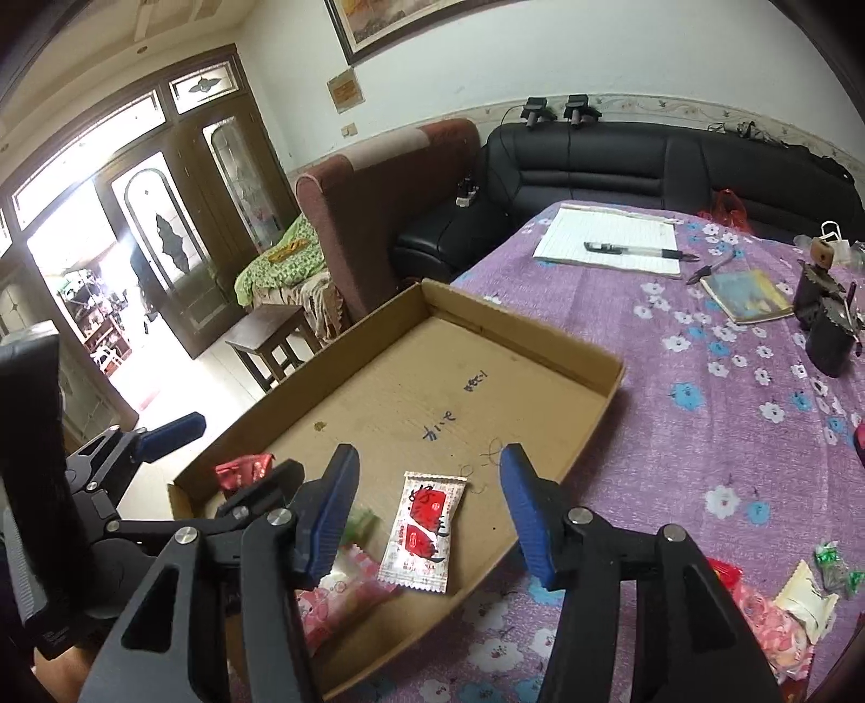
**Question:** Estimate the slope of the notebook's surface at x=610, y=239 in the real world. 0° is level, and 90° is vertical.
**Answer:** 2 degrees

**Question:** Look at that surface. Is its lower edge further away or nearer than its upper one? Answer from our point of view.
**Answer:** nearer

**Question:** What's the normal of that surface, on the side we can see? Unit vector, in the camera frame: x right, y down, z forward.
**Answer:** (-0.26, -0.70, -0.67)

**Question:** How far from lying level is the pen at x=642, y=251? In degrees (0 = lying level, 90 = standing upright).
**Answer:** 3 degrees

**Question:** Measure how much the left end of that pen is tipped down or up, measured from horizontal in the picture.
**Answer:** up by 5 degrees

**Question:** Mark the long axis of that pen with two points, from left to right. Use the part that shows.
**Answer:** x=584, y=248 and x=698, y=257

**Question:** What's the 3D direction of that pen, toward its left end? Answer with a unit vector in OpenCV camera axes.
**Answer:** (-0.88, -0.07, 0.46)

